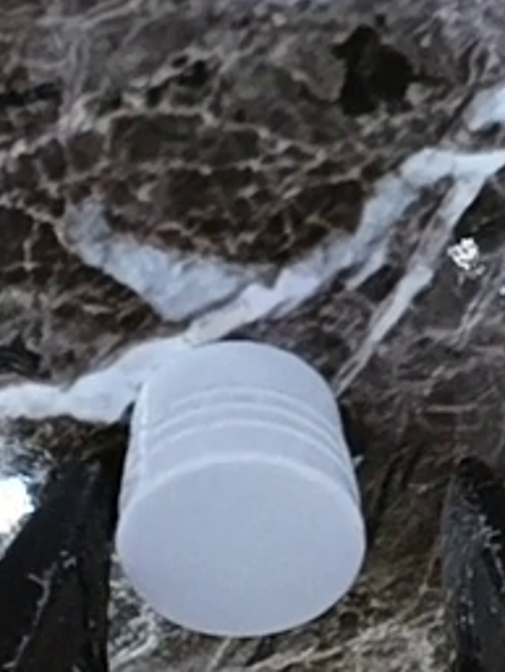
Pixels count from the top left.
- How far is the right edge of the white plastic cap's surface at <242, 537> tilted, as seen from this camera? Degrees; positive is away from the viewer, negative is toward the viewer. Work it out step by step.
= Normal (right, down, forward): x=0.01, y=0.40, z=-0.92
Result: 0
